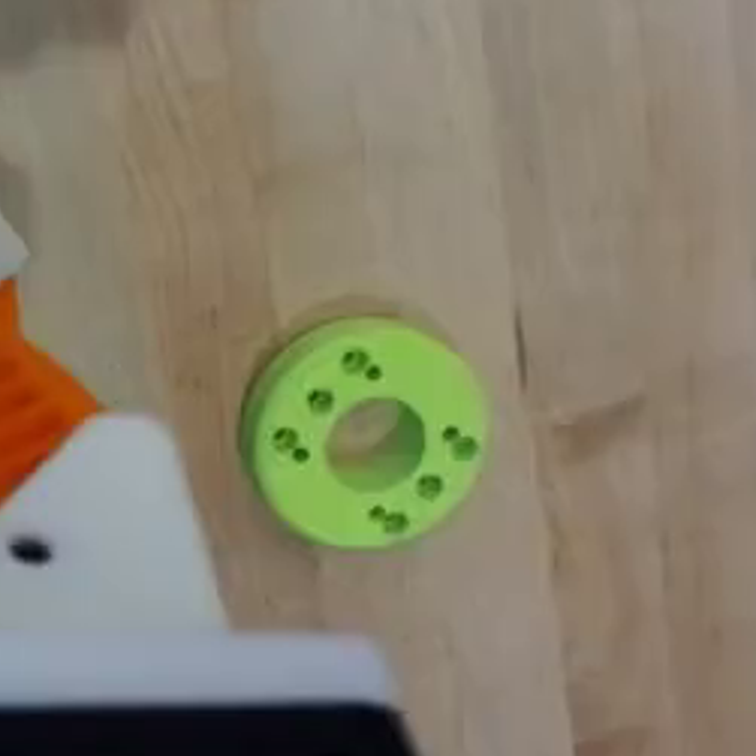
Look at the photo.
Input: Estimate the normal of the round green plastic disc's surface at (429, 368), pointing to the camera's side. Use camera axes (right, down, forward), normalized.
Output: [0.43, 0.31, -0.85]
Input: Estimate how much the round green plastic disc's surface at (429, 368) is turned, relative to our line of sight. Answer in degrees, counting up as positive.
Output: -20
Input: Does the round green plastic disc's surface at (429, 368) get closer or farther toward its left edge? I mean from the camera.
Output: Closer
